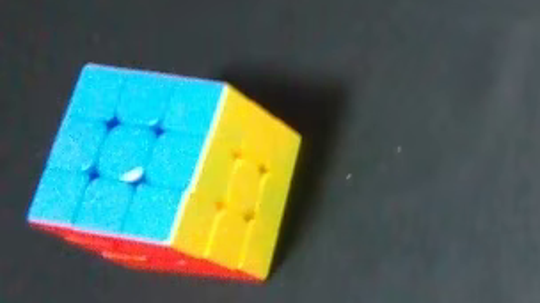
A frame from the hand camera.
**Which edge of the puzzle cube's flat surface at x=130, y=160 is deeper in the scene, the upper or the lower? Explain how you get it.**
Normal (right, down, forward): (-0.40, -0.34, -0.85)
Result: the upper edge

